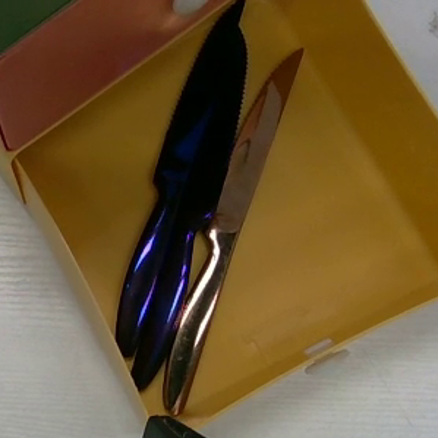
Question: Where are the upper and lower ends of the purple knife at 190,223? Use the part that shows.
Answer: 250,27 and 138,388

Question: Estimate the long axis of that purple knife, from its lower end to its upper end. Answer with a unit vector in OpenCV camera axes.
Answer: (0.24, -0.91, 0.34)

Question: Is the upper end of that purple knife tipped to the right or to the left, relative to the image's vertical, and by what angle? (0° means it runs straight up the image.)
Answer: 17 deg right

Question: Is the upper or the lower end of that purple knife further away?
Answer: upper

